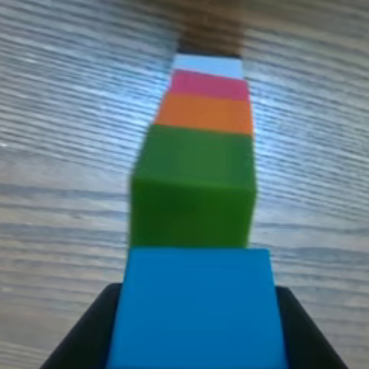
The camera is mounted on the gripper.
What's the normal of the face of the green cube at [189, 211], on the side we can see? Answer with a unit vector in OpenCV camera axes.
(-0.06, 0.45, -0.89)
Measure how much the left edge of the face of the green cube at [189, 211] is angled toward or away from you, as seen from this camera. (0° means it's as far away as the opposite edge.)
Away by 3 degrees.
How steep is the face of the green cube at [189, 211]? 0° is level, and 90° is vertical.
3 degrees.
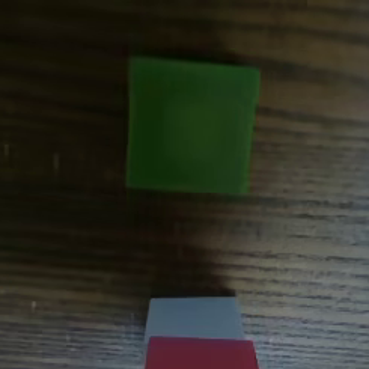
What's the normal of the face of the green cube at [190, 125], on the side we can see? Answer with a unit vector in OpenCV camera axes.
(0.02, 0.19, -0.98)
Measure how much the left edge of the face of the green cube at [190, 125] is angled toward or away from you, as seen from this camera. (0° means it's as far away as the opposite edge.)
Toward by 2 degrees.
